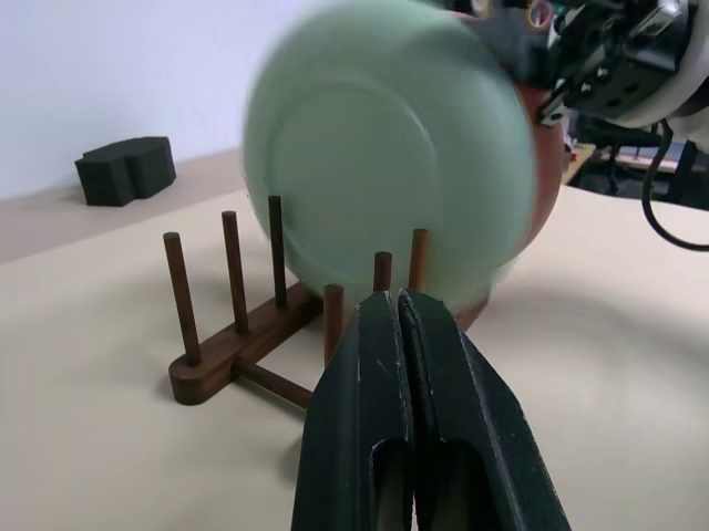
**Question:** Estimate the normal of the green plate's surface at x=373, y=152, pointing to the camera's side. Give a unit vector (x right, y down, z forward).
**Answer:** (-0.51, 0.38, -0.77)

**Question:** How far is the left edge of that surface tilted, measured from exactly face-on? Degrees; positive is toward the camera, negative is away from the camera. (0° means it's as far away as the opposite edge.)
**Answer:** -29

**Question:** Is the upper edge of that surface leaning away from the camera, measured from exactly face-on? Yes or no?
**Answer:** No

